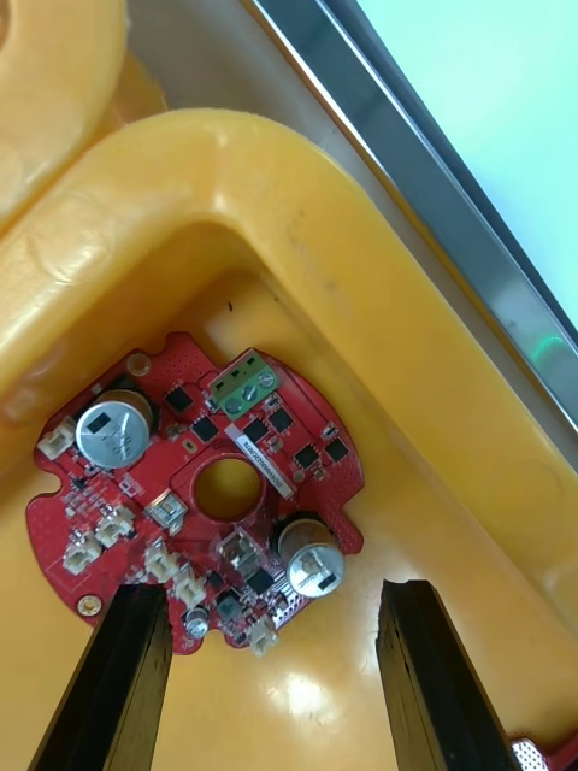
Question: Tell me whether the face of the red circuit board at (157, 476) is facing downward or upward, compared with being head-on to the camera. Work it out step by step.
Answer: Normal (right, down, forward): (0.20, 0.16, -0.97)
Result: downward

